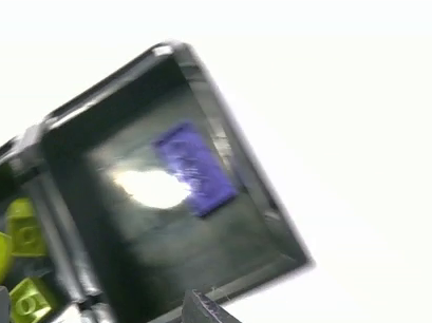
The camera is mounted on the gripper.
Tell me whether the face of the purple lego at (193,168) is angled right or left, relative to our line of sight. Left
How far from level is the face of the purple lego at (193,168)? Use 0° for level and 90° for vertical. 5 degrees
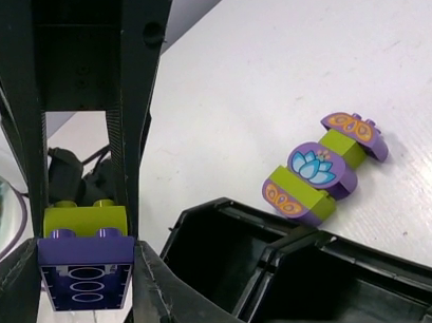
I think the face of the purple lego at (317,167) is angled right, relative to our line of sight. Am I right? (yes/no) No
